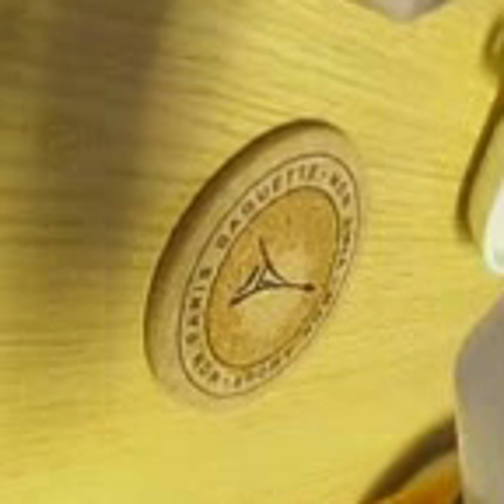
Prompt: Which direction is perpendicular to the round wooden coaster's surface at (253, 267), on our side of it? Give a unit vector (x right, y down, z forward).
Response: [0.75, 0.34, -0.56]

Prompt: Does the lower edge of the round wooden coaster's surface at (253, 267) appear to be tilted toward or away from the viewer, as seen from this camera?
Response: Away from the viewer.

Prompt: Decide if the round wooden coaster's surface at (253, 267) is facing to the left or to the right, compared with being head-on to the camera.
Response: To the right.

